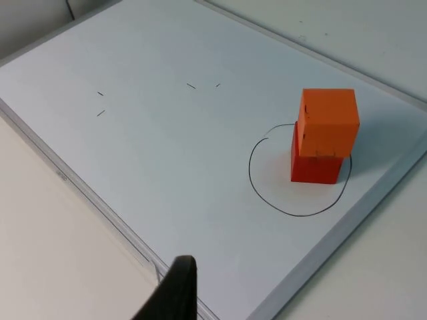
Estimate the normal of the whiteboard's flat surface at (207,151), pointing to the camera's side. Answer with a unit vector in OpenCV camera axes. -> [-0.09, -0.63, -0.77]
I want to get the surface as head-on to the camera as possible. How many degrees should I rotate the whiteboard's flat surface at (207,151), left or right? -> Turn it right by 8 deg.
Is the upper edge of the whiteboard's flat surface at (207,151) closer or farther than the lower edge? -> Farther.
